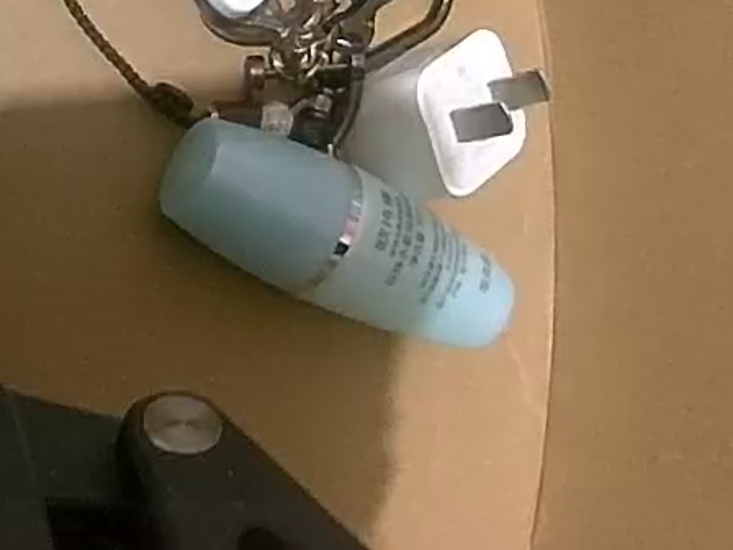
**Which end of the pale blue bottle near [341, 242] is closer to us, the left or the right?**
the left end

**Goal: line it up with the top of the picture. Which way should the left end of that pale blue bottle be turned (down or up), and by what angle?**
turn it down by 27°

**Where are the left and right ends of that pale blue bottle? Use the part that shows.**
[170, 157] and [508, 326]

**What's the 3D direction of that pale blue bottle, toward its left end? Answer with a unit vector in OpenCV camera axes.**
(-0.75, -0.37, -0.55)

